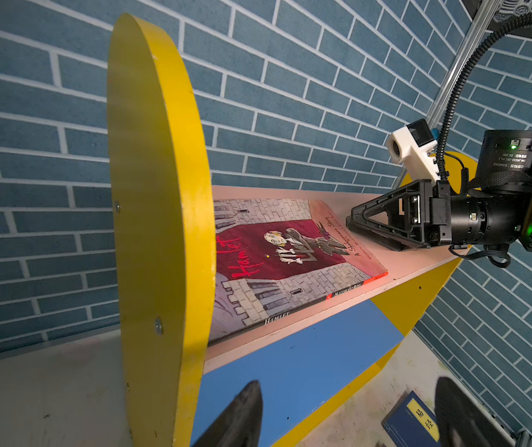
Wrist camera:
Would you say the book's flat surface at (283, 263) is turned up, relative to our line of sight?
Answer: yep
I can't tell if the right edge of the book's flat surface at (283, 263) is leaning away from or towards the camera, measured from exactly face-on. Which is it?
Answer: away
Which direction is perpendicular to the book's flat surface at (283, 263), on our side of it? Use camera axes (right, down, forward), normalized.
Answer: [0.20, -0.83, -0.51]
